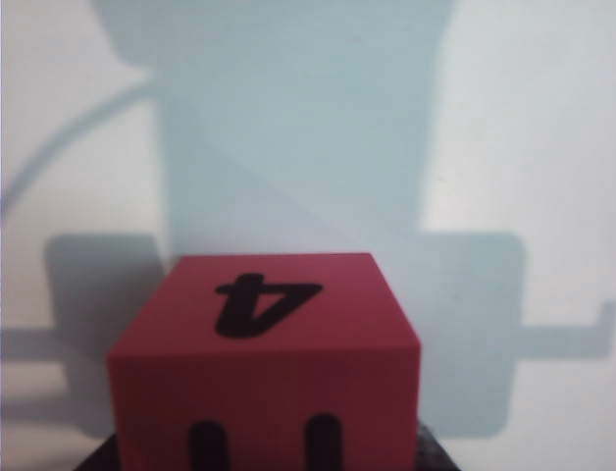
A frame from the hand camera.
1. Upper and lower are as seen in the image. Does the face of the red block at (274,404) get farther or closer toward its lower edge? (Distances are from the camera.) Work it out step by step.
Normal (right, down, forward): [0.02, 0.21, -0.98]
Result: Farther
